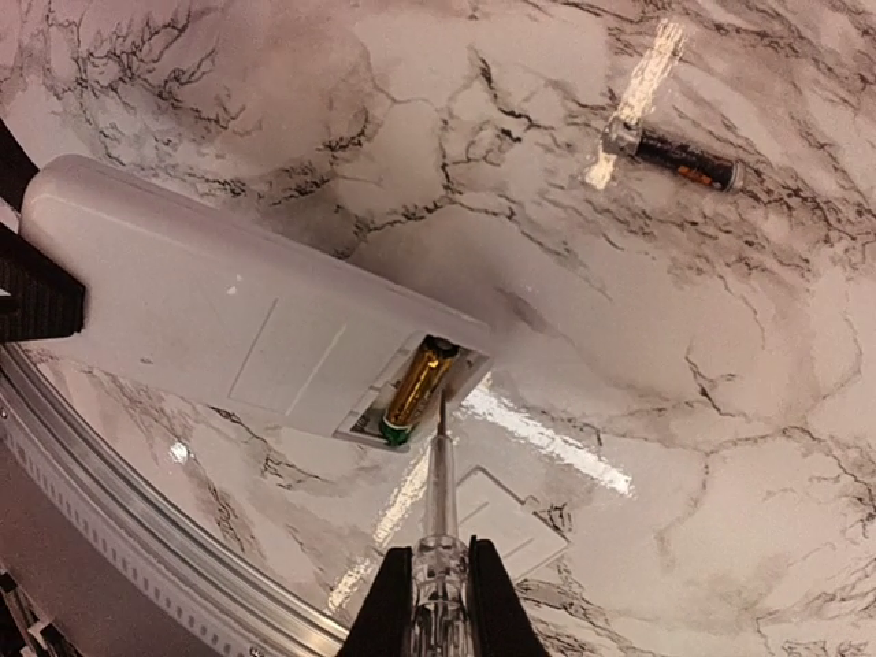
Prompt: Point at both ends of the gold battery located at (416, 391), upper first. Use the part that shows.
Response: (445, 339) and (387, 442)

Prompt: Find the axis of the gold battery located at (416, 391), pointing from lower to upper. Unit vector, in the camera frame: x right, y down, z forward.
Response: (0.41, -0.76, -0.51)

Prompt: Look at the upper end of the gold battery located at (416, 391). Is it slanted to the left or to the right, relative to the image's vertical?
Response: To the right.

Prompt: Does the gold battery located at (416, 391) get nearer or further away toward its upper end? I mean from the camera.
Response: Nearer.

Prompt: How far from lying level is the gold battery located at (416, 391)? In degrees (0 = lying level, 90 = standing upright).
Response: 11 degrees.

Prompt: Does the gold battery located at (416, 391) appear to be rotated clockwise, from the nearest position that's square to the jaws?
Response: Yes.

